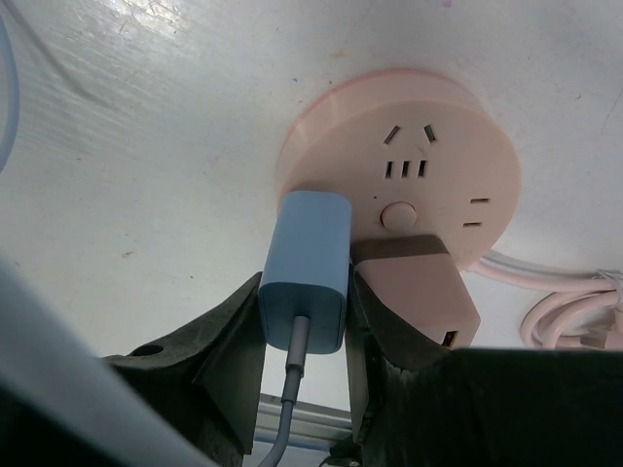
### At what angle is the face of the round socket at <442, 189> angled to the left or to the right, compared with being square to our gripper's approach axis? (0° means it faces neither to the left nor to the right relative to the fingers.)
5 deg right

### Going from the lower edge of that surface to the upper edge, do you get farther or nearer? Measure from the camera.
nearer

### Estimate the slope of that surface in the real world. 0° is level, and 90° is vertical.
3 deg

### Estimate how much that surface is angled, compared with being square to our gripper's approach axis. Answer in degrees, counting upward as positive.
11

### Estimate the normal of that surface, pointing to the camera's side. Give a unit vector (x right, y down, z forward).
x=0.07, y=0.63, z=-0.77

